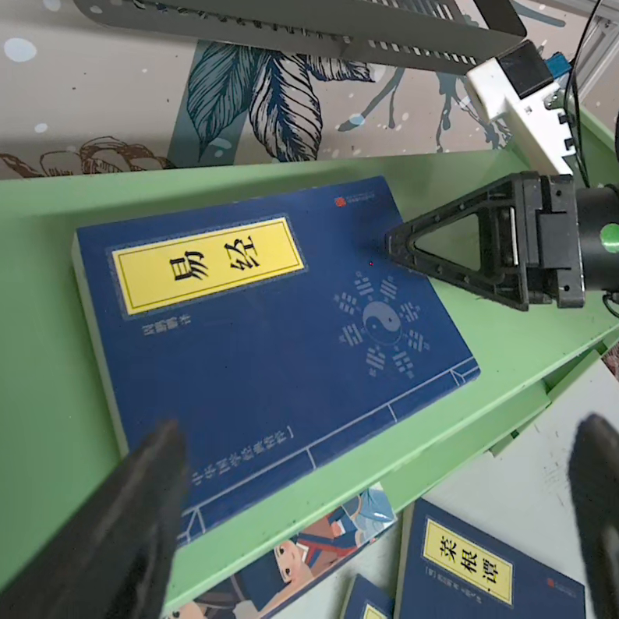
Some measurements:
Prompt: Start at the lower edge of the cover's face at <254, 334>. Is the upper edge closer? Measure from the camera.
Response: No

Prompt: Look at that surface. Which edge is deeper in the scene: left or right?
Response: Right

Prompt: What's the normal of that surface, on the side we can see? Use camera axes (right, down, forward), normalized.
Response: x=0.37, y=-0.47, z=-0.80

